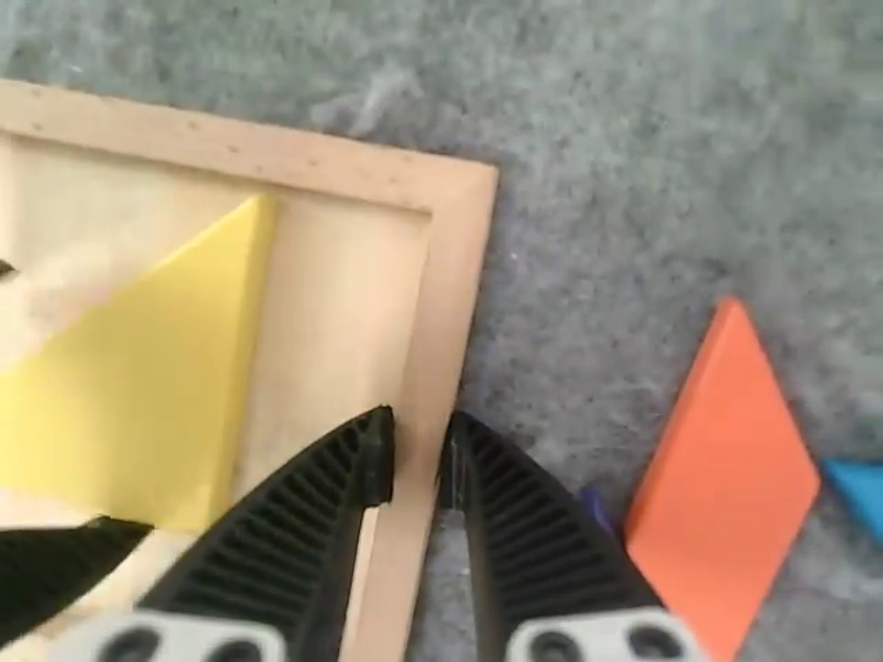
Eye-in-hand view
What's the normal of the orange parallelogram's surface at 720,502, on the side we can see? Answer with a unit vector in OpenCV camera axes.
(-0.17, 0.14, -0.98)
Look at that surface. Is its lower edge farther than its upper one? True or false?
true
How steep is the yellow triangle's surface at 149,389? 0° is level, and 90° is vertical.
0°
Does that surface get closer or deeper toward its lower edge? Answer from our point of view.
deeper
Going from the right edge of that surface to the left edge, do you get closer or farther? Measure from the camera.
farther
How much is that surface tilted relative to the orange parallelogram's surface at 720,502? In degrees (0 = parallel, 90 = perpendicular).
1°
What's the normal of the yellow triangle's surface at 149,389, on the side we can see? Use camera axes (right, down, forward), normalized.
(-0.15, 0.13, -0.98)
